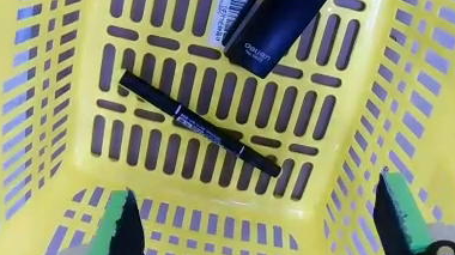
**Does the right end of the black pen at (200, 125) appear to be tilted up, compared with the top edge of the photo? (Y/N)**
N

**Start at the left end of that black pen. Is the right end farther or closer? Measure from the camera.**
farther

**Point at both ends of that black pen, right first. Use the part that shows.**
(279, 173) and (122, 75)

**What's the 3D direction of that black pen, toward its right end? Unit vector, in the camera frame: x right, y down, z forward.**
x=0.82, y=0.51, z=0.24

